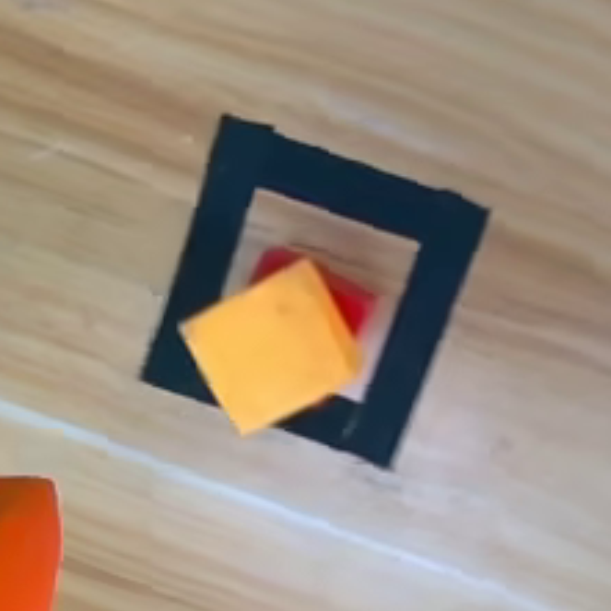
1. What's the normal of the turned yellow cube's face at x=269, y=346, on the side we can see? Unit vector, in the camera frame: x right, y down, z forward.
(-0.12, 0.09, -0.99)
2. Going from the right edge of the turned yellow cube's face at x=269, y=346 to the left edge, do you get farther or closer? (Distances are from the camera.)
farther
